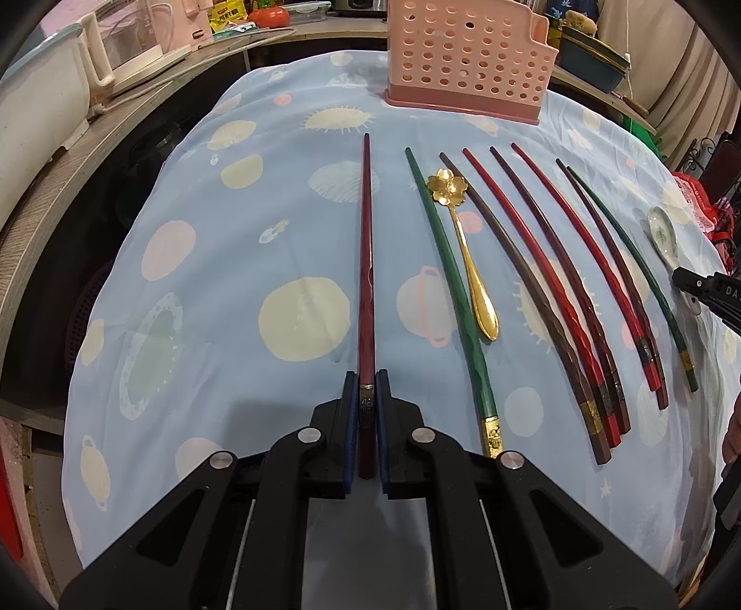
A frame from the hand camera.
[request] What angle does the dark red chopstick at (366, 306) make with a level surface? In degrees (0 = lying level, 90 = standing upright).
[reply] 2°
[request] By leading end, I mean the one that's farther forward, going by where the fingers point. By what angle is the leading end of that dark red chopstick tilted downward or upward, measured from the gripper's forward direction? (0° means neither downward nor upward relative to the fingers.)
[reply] 46° upward
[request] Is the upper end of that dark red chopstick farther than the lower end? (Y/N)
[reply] Y
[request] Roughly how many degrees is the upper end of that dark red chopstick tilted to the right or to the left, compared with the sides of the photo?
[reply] 0°
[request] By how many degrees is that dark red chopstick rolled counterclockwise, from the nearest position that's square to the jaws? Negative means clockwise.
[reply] 0
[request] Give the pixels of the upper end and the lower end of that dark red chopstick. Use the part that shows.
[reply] (366, 133) and (366, 478)
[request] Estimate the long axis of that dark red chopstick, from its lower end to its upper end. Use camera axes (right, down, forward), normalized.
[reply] [-0.01, -0.88, 0.48]
